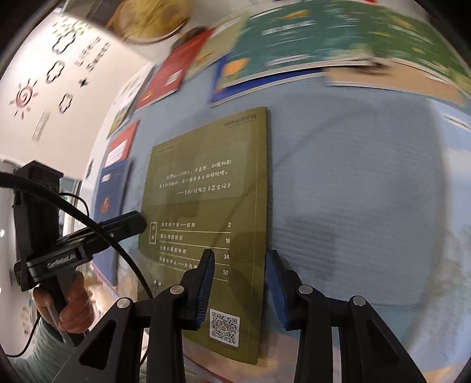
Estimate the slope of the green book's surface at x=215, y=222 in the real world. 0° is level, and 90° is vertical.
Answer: 2 degrees
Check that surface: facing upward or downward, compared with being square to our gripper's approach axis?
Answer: Up
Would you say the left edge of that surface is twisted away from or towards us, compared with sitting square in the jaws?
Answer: Away
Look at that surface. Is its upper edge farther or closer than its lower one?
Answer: Farther
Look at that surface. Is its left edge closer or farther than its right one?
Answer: Farther
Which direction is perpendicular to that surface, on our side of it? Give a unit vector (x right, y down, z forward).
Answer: x=-0.54, y=-0.27, z=-0.80
